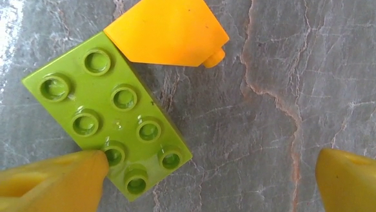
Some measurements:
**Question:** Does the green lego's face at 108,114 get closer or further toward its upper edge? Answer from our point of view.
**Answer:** closer

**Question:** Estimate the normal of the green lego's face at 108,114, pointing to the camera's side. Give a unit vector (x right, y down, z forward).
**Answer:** [0.22, 0.39, -0.89]

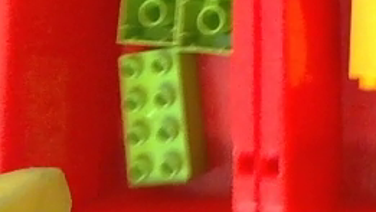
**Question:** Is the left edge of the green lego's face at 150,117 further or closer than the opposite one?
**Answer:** further

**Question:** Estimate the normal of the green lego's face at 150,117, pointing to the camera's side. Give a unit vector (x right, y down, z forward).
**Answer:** [-0.42, 0.09, -0.90]

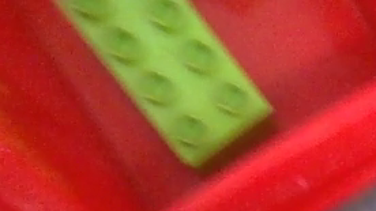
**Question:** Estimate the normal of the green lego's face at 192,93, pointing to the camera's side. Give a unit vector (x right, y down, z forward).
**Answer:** [-0.24, -0.34, -0.91]

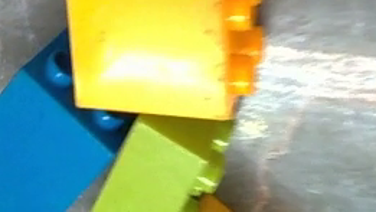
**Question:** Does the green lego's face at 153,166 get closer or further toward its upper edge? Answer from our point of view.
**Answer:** closer

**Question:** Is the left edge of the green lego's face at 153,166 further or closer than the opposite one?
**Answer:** further

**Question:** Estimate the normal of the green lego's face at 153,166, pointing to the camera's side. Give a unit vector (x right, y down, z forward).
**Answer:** [-0.29, 0.50, -0.82]

